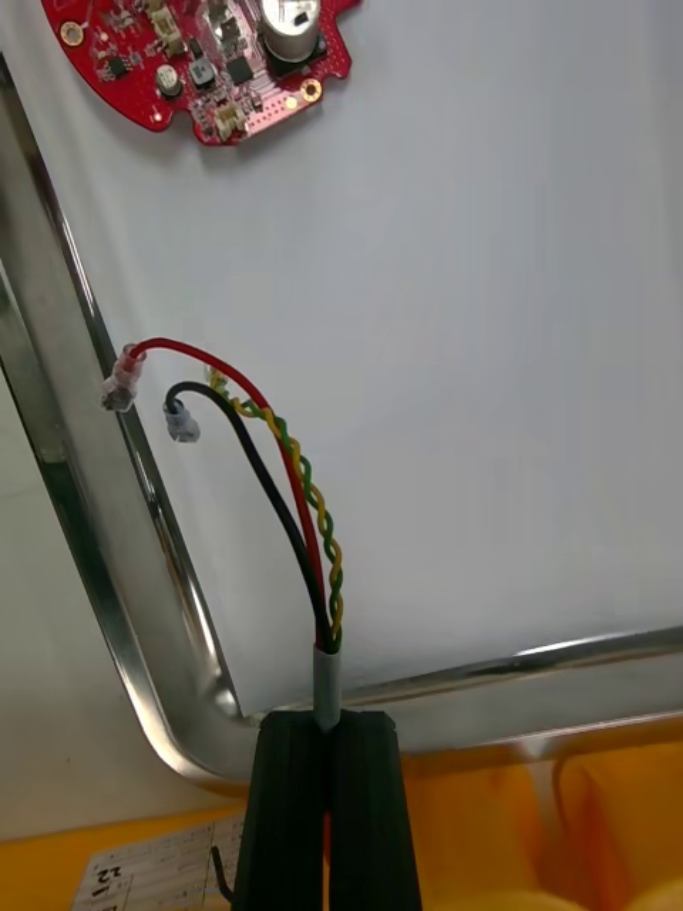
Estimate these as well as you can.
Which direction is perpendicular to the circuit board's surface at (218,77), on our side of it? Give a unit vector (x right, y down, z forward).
[0.10, 0.20, -0.98]

